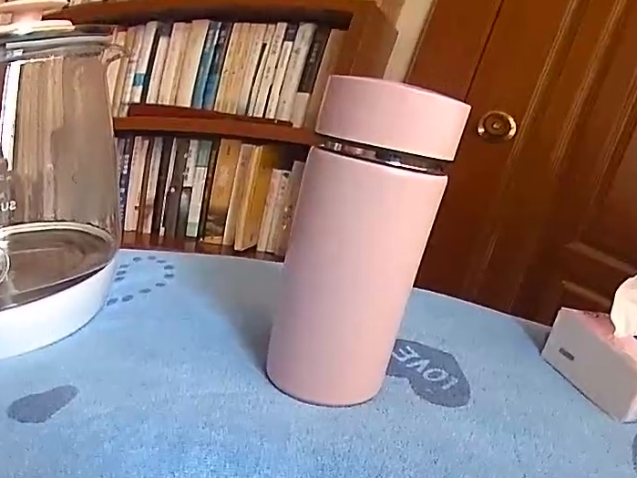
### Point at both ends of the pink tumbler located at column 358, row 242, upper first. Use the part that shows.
column 408, row 85 and column 317, row 405

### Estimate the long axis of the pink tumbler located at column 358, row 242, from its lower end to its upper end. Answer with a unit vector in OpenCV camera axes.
x=0.20, y=-0.94, z=-0.28

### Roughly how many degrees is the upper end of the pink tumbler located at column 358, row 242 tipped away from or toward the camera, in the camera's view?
17 degrees toward the camera

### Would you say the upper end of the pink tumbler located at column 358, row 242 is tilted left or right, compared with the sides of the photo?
right

